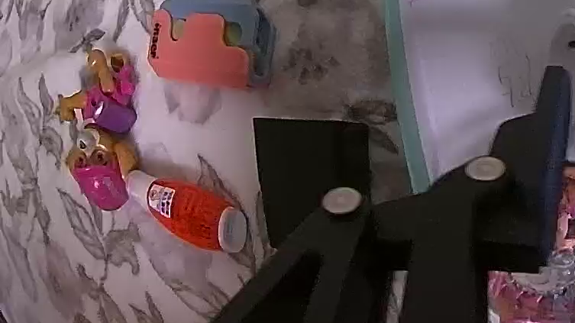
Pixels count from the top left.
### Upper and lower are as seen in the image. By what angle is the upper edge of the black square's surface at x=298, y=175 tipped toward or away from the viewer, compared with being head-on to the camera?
Toward the viewer by 6 degrees

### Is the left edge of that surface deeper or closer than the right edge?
Deeper

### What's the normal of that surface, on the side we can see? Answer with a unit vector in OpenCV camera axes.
(-0.52, 0.06, -0.85)

